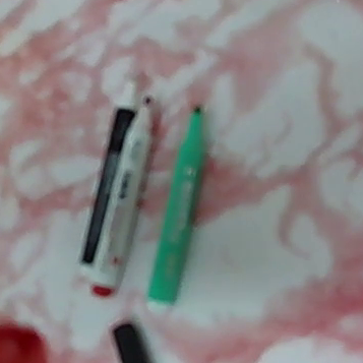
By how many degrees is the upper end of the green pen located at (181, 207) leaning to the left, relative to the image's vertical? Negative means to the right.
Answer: -12
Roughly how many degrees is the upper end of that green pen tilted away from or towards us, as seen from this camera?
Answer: 10° away from us
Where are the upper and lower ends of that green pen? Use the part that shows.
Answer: (201, 107) and (160, 305)
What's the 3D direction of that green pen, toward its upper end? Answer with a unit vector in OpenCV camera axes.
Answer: x=0.19, y=-0.96, z=0.20
